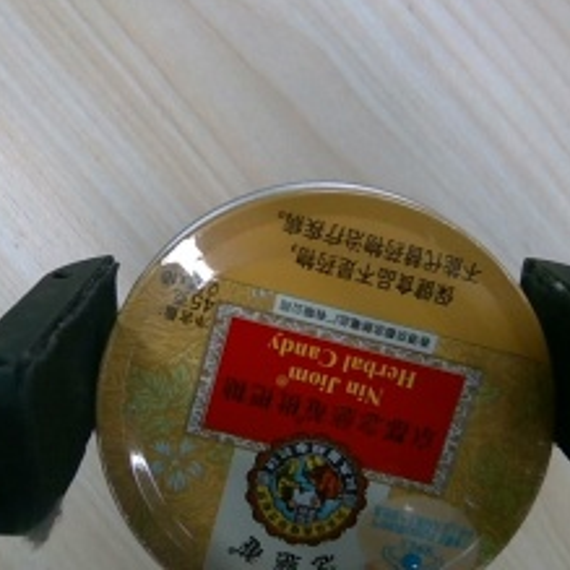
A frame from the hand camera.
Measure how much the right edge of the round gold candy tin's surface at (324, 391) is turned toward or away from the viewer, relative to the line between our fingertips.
away by 1 degree

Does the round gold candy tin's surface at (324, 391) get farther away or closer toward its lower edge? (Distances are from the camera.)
farther away

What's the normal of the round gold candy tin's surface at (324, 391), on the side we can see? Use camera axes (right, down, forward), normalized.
(0.05, 0.10, -0.99)

